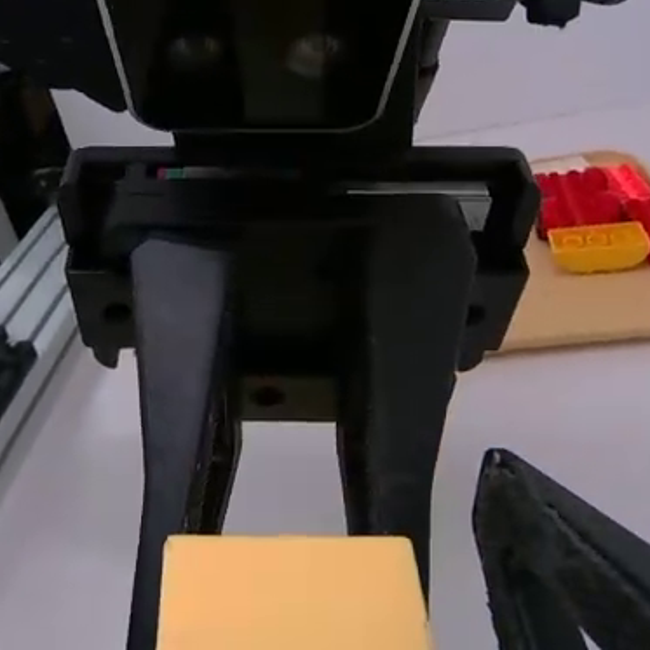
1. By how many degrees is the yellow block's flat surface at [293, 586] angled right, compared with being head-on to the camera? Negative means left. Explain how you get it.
Normal (right, down, forward): x=0.10, y=-0.64, z=-0.76
Result: 5
